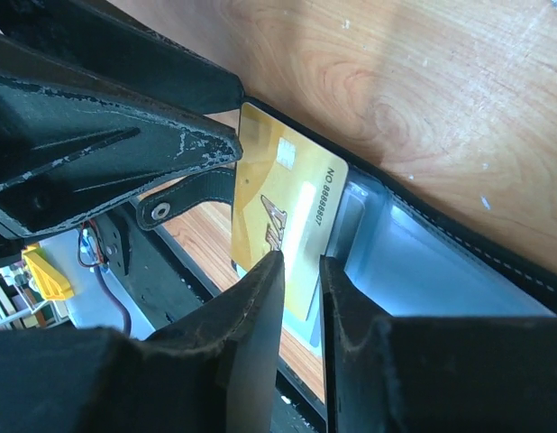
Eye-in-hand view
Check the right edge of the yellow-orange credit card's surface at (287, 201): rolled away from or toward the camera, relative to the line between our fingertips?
Toward the camera
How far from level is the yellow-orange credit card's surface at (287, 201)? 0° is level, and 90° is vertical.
6°
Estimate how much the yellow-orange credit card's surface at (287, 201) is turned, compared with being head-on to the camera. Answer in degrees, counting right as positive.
-49
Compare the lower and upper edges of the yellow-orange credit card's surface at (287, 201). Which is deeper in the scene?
The lower edge
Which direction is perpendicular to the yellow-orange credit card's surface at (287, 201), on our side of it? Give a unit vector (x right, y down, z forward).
x=-0.75, y=0.25, z=-0.61
